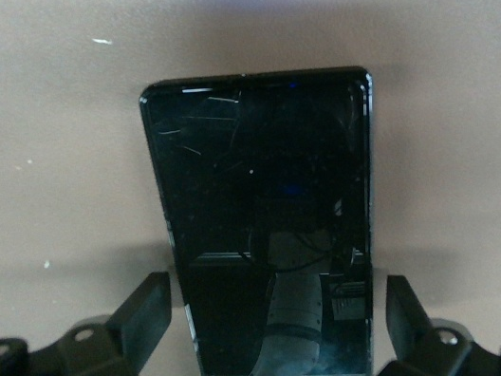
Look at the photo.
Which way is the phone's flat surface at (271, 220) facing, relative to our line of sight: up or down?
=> Down.
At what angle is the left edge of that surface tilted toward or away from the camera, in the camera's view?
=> Away from the camera by 5 degrees.
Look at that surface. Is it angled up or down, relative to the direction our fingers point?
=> Down.
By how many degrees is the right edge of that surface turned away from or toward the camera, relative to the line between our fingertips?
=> 0 degrees.
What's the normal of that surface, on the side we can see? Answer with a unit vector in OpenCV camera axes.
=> x=-0.13, y=0.42, z=-0.90
